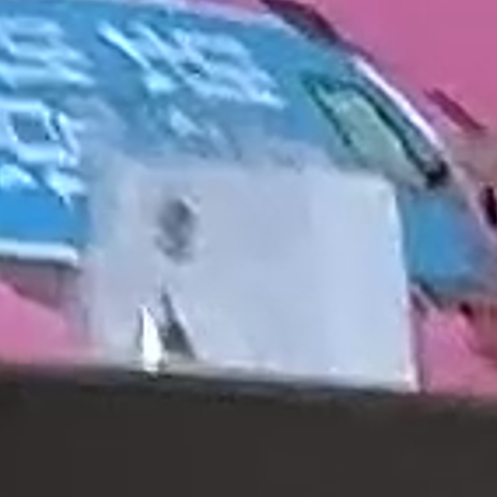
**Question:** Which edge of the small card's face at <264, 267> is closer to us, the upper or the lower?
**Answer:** lower

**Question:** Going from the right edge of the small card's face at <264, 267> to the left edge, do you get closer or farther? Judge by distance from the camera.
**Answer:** closer

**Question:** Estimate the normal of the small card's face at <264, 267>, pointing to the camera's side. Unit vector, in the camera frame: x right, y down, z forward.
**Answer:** x=0.19, y=-0.81, z=-0.56

